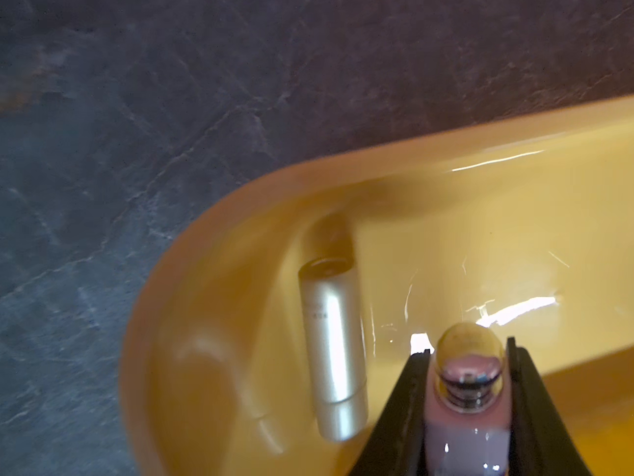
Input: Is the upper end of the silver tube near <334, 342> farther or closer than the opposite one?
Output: Closer.
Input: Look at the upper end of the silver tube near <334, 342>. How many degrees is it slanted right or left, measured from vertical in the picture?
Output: Left by 6 degrees.
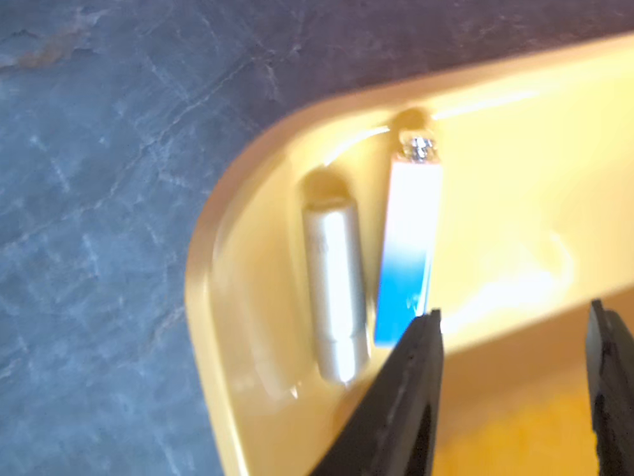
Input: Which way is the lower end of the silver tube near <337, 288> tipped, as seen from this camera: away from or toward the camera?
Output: Away.
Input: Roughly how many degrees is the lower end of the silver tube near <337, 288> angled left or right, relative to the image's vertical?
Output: Right by 5 degrees.
